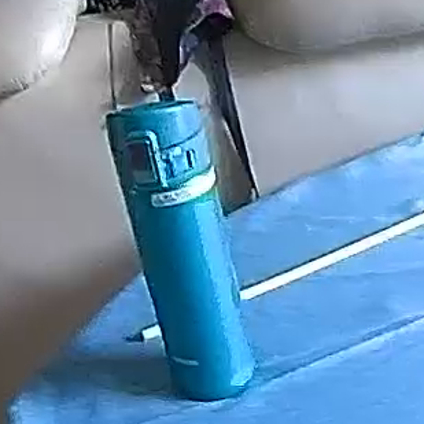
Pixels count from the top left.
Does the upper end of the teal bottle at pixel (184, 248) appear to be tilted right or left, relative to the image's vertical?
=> left
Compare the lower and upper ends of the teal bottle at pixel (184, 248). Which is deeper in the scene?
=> the lower end
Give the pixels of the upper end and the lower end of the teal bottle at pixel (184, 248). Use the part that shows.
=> (148, 96) and (221, 399)
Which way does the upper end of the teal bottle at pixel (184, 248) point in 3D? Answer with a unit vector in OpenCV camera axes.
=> (-0.19, -0.87, -0.45)
